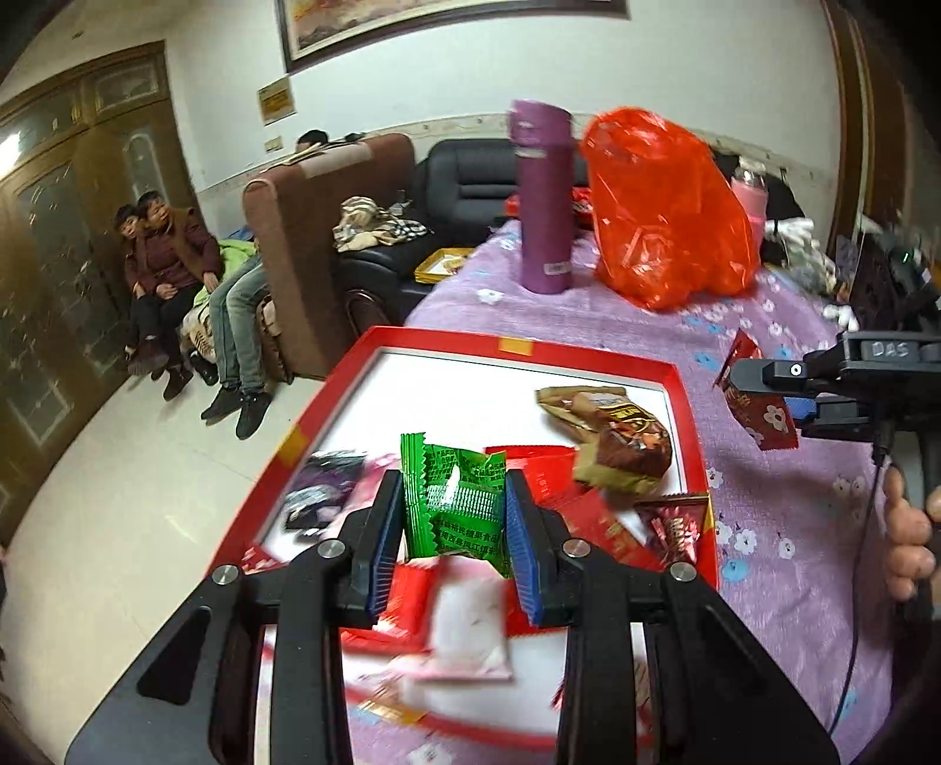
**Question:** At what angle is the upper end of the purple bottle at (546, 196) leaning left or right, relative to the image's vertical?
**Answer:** 3° left.

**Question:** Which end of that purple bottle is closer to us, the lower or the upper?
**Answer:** The upper end.

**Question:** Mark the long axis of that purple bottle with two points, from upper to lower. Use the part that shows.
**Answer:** (539, 99) and (548, 294)

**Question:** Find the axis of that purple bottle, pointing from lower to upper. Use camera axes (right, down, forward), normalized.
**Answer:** x=-0.10, y=-0.75, z=-0.65

